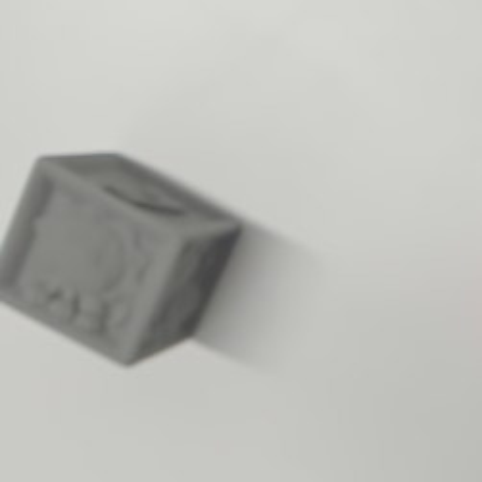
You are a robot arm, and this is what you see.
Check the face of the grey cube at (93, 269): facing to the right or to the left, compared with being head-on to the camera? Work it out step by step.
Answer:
Normal (right, down, forward): (-0.35, 0.12, -0.93)
Result: Left
